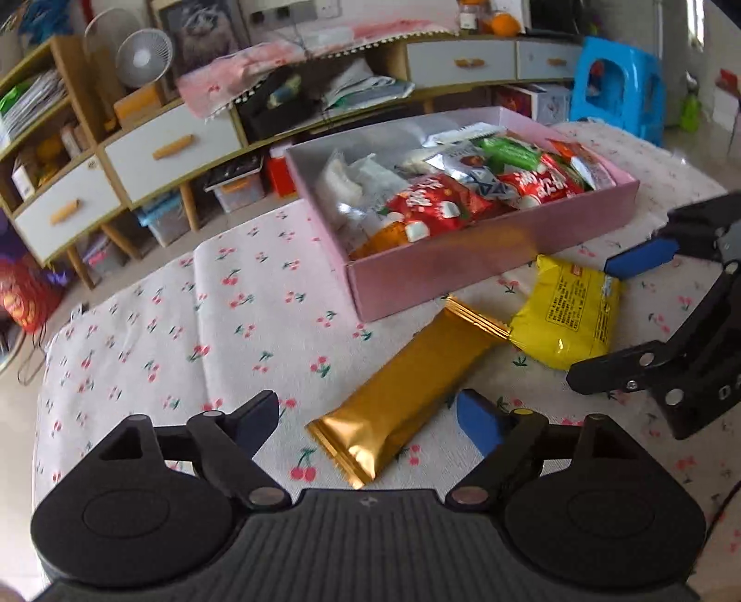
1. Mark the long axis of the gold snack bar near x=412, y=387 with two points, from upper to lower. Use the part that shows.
x=488, y=303 and x=333, y=466
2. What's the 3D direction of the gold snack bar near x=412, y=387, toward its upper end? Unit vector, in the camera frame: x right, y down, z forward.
(0.69, -0.57, 0.45)
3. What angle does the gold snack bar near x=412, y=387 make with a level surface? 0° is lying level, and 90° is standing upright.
2°
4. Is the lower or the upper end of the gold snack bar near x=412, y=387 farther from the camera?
Upper
